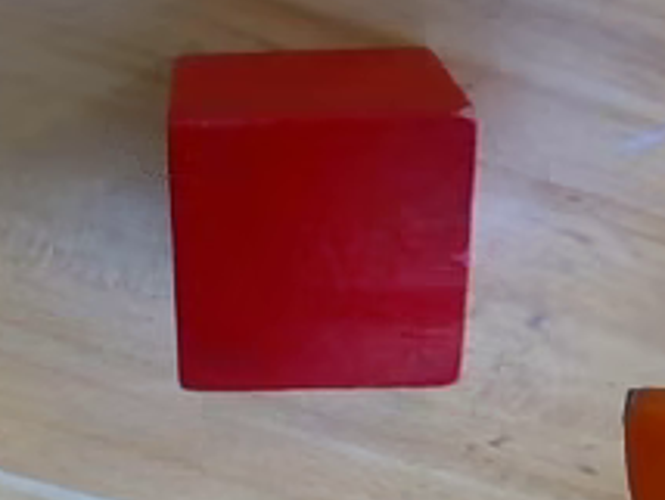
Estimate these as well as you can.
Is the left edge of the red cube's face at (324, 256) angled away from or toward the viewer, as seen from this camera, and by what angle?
toward by 6 degrees
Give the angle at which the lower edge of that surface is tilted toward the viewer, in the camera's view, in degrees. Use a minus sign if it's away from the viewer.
-22
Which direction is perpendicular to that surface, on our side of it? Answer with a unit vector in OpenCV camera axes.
x=0.10, y=0.37, z=-0.92
